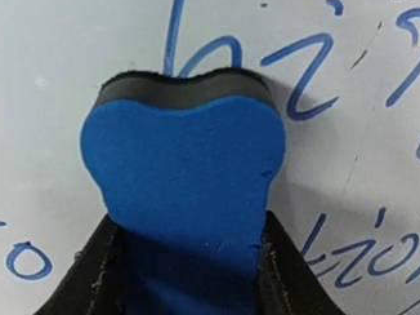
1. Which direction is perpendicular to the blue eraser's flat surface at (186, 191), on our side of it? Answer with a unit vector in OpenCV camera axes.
[0.05, 0.45, -0.89]
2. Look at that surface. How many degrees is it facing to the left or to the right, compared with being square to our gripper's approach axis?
0 degrees.
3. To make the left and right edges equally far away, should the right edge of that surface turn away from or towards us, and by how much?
0 degrees.
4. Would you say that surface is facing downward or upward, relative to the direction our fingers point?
Up.
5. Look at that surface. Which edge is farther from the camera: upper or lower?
Lower.
